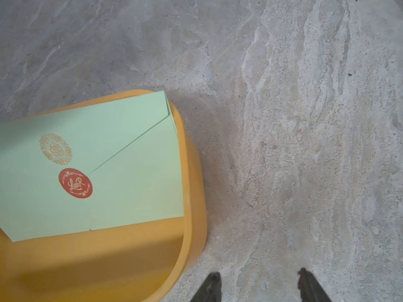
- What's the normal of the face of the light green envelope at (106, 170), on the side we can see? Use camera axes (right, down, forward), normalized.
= (-0.22, 0.38, -0.90)
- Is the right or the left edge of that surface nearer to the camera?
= right
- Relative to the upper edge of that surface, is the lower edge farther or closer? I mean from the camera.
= farther
